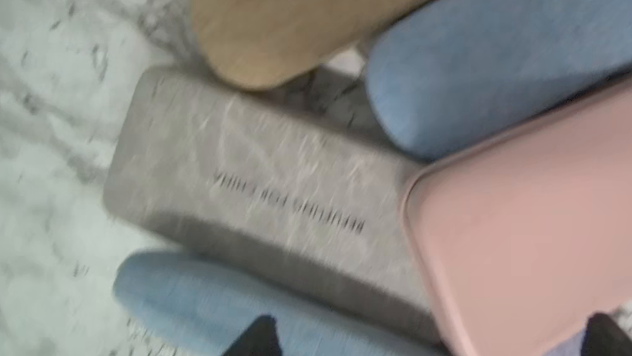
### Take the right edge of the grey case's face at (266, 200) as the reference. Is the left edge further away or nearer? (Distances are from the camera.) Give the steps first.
Normal (right, down, forward): [-0.24, 0.20, -0.95]
Result: further away

